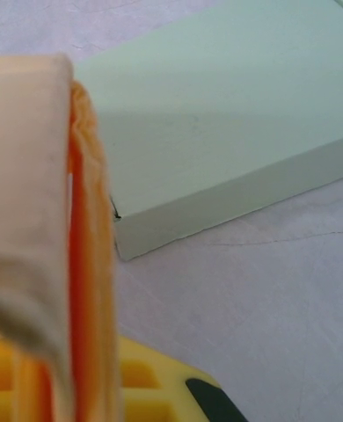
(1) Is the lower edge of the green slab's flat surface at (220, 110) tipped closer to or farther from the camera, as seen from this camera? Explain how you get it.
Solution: Normal (right, down, forward): [0.03, -0.43, -0.90]
Result: closer
